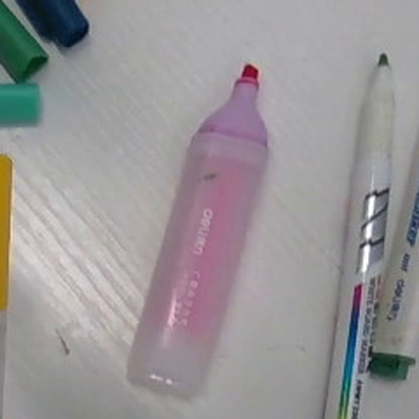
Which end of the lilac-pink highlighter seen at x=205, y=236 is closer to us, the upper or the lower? lower
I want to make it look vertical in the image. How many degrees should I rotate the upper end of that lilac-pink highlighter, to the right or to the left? turn it 15° left
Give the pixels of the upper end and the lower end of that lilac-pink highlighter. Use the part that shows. x=251, y=65 and x=164, y=390
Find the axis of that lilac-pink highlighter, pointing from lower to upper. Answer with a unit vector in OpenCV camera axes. (0.22, -0.94, 0.25)
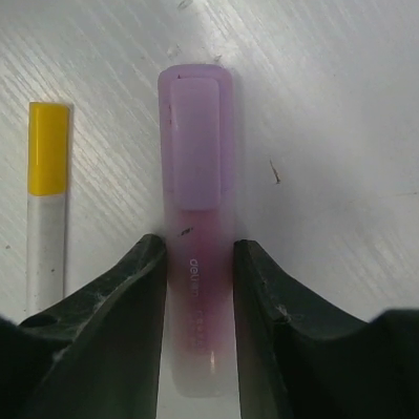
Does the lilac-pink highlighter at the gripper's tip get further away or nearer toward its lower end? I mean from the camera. further away
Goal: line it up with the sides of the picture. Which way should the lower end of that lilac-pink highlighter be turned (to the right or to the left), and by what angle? 0°
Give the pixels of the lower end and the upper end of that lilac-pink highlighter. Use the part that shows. x=201, y=395 and x=199, y=65
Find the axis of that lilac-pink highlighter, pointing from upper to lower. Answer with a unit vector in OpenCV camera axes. (0.00, 0.96, 0.28)
